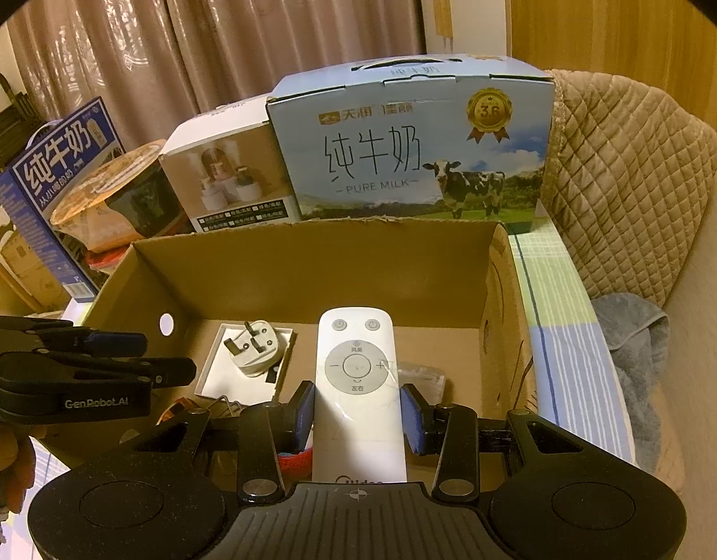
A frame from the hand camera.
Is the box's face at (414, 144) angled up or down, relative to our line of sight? Down.
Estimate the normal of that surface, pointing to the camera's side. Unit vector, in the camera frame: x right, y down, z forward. (0.05, 0.72, -0.69)
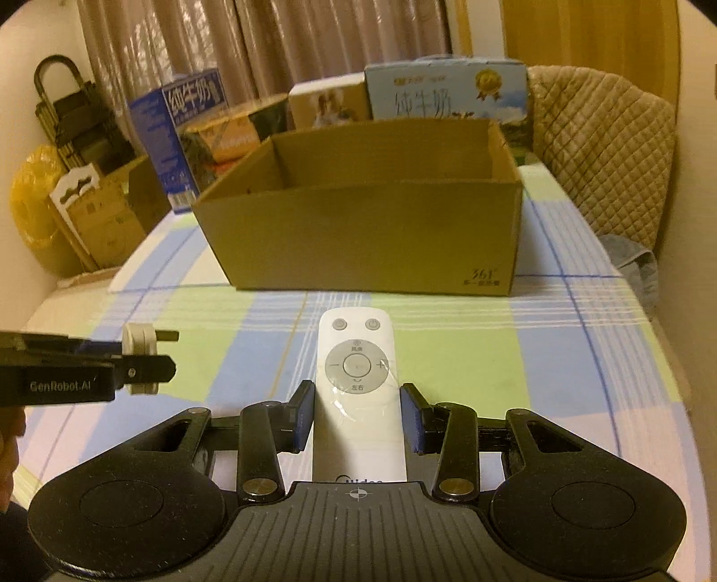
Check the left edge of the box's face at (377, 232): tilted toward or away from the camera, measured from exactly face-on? Away.
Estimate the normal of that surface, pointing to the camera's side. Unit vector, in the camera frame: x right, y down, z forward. (-0.22, 0.70, -0.68)
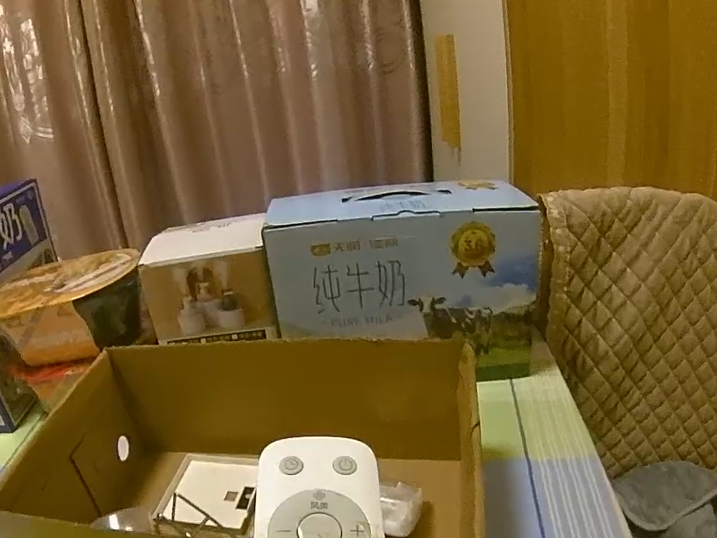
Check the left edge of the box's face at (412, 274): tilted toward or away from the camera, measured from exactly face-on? Toward.
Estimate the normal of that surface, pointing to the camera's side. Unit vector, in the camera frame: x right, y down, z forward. (0.08, 0.36, -0.93)
